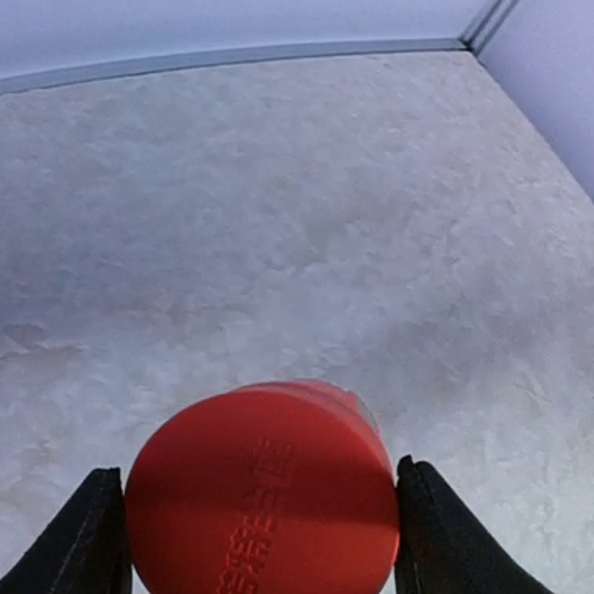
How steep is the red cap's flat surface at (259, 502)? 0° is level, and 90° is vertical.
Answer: 30 deg.
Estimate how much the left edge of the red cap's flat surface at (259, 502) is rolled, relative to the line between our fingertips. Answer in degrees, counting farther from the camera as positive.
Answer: 6
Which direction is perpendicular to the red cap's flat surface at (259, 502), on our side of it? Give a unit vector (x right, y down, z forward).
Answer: (-0.04, -0.23, -0.97)
